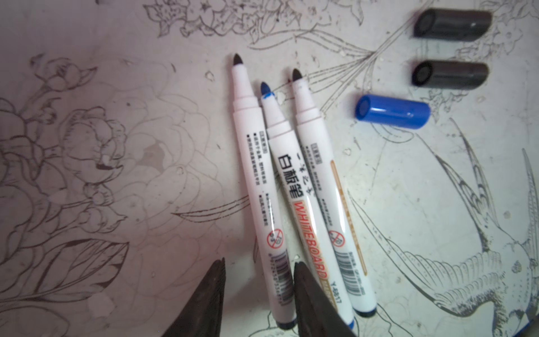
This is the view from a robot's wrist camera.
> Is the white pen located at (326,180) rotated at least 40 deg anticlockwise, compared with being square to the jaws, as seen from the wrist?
no
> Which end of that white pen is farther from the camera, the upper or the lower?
the lower end
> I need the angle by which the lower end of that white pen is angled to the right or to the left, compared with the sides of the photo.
to the right by 17 deg
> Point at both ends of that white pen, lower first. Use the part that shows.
(367,316) and (292,70)
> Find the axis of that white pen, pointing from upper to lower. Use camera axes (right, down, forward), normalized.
x=0.33, y=0.94, z=0.12
